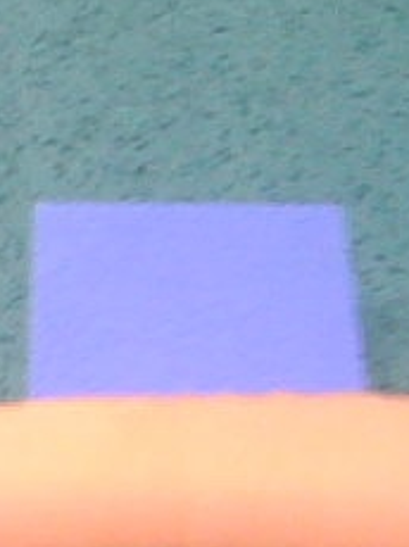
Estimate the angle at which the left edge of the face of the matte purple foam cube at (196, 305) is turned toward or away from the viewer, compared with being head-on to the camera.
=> 3° toward
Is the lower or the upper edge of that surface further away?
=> upper
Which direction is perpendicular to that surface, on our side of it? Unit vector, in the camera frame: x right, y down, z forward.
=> [0.05, -0.64, -0.76]
